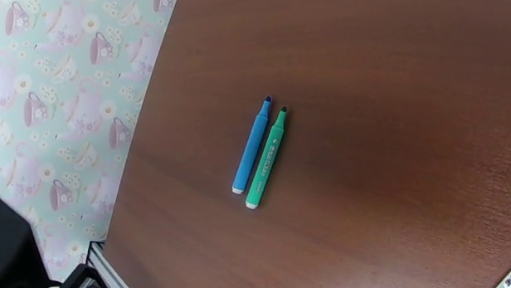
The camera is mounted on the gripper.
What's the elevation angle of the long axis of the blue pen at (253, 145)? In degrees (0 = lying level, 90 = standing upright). 1 degree
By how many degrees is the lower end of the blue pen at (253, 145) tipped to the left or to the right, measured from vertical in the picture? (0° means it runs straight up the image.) Left by 19 degrees
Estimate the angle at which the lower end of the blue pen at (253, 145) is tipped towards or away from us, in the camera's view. Towards by 1 degree
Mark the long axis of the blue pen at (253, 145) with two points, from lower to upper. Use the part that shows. (236, 193) and (269, 96)
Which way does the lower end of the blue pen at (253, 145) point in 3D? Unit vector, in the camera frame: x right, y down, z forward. (-0.33, 0.94, -0.02)
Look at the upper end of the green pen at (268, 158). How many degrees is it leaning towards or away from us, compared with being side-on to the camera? Towards by 2 degrees
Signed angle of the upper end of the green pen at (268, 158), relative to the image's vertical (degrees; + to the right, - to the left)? 19
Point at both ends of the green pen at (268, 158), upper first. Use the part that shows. (284, 107) and (250, 209)
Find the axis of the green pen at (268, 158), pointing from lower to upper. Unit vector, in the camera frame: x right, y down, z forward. (0.32, -0.95, 0.00)
